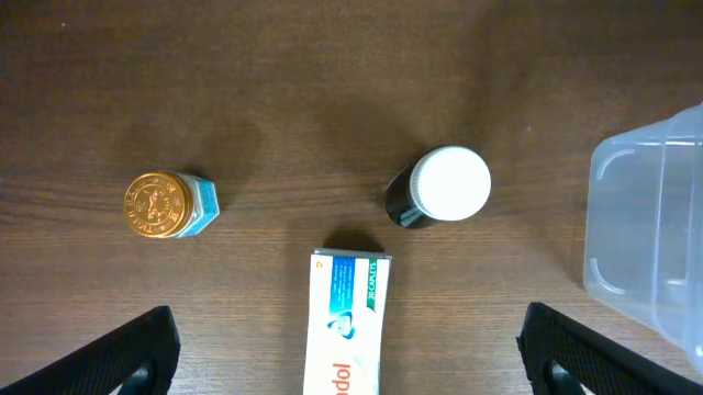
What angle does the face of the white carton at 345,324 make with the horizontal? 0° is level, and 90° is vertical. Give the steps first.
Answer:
Normal (right, down, forward): x=-0.03, y=-0.02, z=-1.00
Up: x=-0.05, y=-0.01, z=-1.00
Result: 1°
